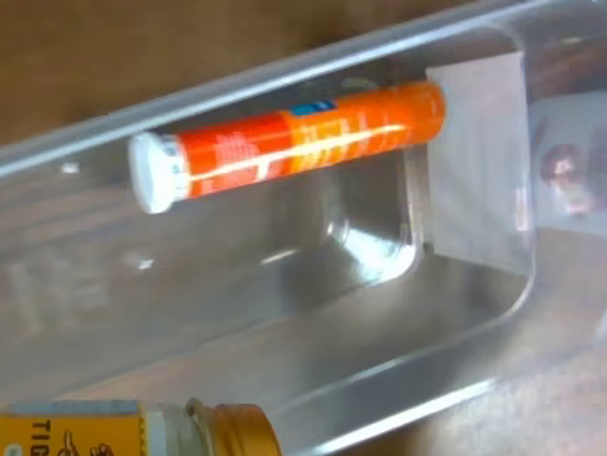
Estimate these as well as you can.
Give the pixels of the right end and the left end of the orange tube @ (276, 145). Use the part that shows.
(444, 108) and (132, 177)
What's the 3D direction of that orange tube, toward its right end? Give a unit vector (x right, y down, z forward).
[0.86, -0.20, 0.48]
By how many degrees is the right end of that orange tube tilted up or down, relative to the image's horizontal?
Up by 12 degrees.
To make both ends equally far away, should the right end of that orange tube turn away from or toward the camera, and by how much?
Turn it toward the camera by 29 degrees.
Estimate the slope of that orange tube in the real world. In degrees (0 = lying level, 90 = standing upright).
3 degrees.
